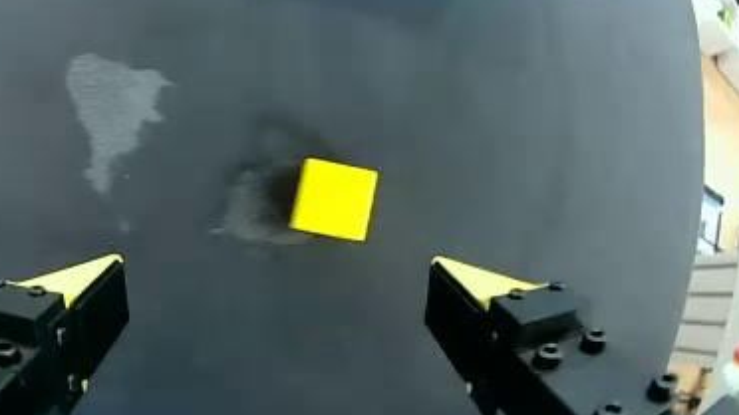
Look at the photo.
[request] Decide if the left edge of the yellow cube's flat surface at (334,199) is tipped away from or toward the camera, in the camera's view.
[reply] toward
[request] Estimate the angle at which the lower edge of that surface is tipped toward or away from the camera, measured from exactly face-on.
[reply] 3 deg toward
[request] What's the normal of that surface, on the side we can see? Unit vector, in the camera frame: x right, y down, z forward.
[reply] (0.23, -0.03, -0.97)
